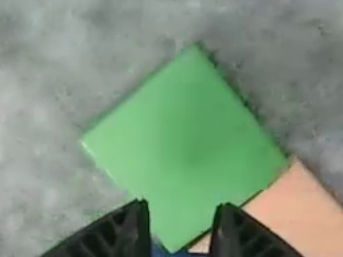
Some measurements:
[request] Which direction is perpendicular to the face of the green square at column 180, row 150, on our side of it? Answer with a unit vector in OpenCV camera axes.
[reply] [-0.10, 0.22, -0.97]
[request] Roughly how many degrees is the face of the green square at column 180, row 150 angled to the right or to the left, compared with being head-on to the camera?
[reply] 5 degrees left.
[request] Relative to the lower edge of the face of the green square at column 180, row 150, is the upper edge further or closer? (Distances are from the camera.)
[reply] Closer.
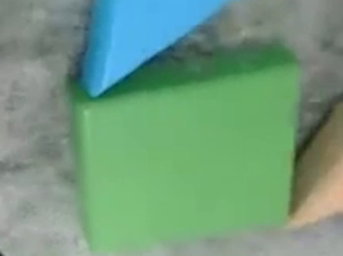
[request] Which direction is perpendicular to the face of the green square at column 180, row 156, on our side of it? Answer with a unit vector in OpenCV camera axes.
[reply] [0.35, 0.58, -0.74]
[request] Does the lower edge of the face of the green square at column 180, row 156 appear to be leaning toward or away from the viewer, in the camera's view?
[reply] Away.
